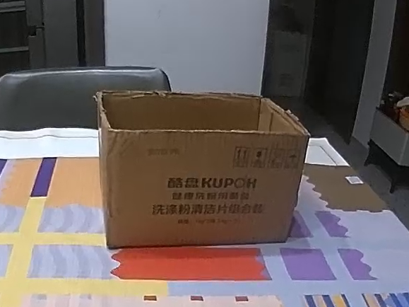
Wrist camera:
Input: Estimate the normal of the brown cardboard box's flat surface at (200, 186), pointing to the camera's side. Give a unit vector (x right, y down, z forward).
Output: (0.23, 0.43, -0.87)
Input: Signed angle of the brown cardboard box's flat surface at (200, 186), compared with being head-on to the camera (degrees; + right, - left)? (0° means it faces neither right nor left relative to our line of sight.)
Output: 15
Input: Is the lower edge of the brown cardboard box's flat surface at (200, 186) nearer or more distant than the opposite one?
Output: More distant
